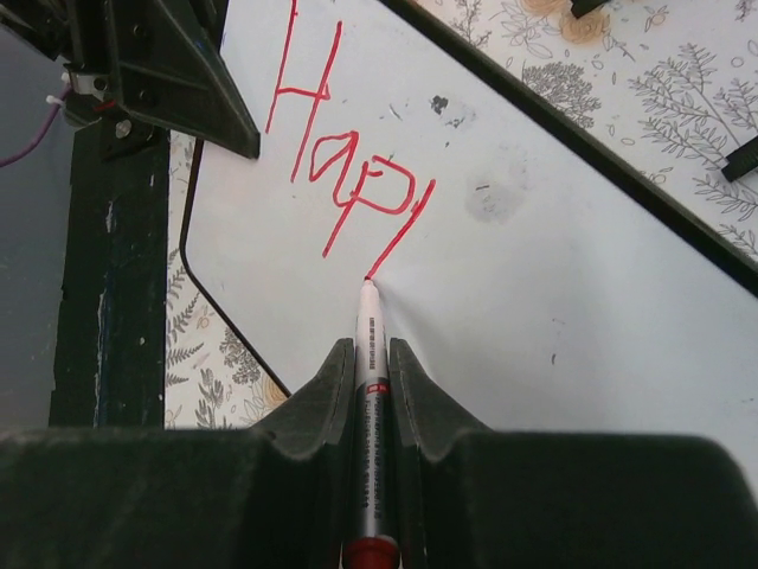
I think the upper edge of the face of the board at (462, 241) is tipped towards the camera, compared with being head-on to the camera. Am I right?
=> yes
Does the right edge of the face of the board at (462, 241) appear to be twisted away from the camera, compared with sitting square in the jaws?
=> no
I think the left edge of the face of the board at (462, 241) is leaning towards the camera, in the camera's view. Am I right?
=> no
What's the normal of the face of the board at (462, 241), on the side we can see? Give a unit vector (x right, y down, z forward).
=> (-0.63, 0.30, -0.72)
